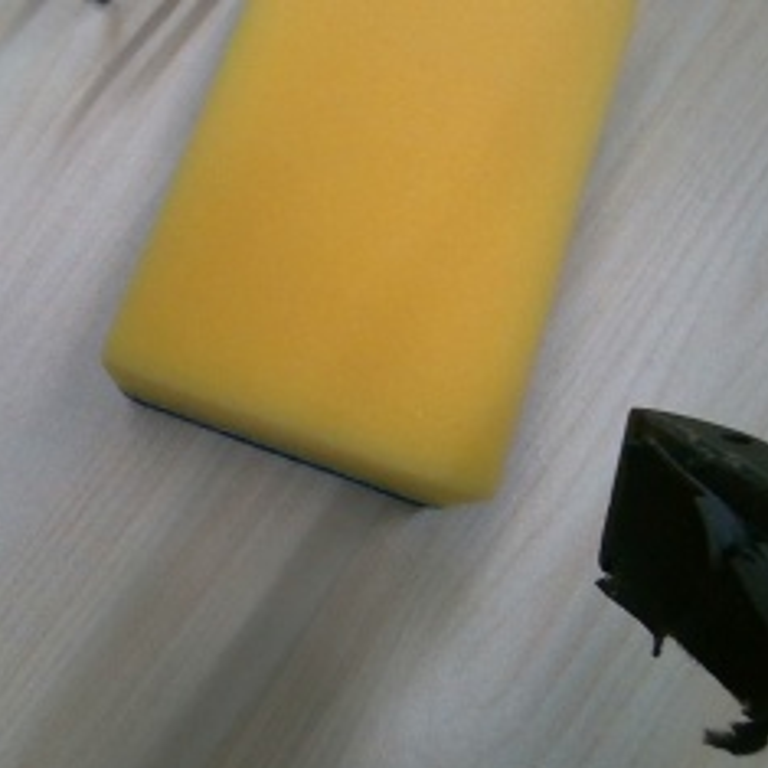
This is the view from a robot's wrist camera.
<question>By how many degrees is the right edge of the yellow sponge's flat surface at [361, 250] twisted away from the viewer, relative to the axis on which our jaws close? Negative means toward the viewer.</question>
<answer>-2</answer>
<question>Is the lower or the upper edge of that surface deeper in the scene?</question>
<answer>Upper</answer>
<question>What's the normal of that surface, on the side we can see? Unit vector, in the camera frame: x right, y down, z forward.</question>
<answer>(0.21, -0.20, -0.96)</answer>
